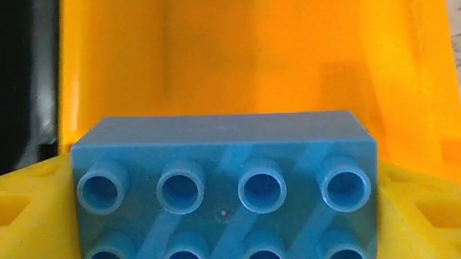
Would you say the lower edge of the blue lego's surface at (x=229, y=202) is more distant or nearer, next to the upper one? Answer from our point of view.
more distant
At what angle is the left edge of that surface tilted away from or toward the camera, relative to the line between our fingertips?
away by 3 degrees
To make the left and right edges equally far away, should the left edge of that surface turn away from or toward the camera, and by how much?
turn it toward the camera by 3 degrees
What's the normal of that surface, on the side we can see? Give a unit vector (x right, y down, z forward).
[-0.04, 0.32, -0.95]
